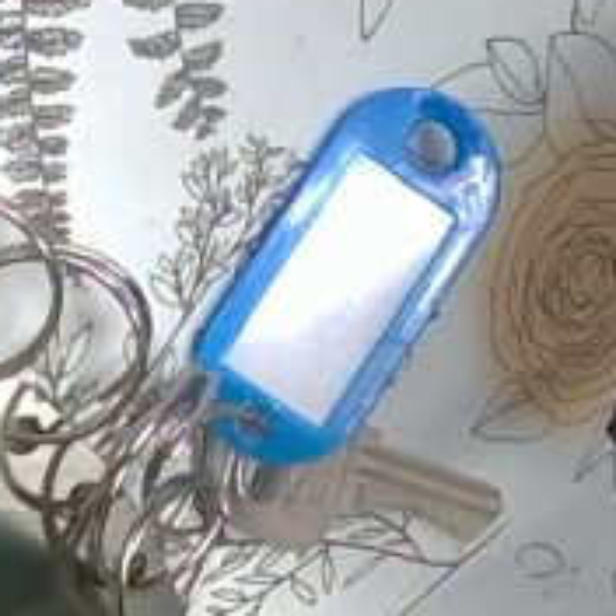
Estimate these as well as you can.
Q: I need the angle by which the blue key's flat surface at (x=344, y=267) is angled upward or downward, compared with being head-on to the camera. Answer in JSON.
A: {"direction": "down", "degrees": 3}
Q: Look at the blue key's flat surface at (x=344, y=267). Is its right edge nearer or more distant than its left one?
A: more distant
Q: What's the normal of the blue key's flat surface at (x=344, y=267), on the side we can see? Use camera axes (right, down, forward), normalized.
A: x=0.46, y=0.06, z=-0.88
